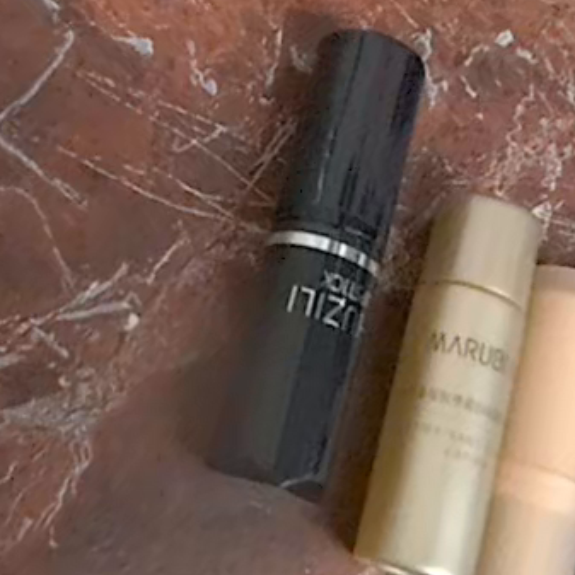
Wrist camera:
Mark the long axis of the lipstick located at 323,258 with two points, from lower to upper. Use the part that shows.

264,484 and 380,34

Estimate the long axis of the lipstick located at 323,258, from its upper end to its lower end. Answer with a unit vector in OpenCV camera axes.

[-0.26, 0.93, -0.26]

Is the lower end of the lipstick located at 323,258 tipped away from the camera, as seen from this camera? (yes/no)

no

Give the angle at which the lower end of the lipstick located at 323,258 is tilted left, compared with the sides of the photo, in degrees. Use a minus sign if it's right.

14

